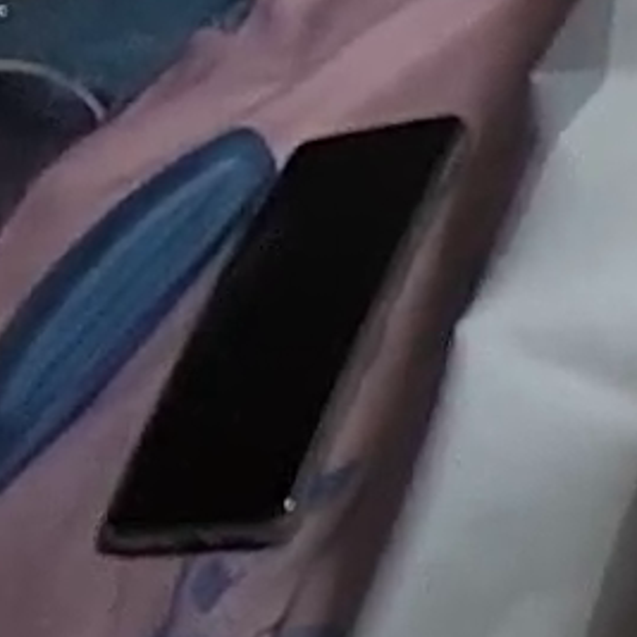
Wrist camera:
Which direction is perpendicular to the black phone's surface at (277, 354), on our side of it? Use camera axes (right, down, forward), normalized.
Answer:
x=-0.51, y=-0.67, z=-0.55
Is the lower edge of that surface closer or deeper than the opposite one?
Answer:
closer
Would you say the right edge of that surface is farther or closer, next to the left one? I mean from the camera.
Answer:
closer
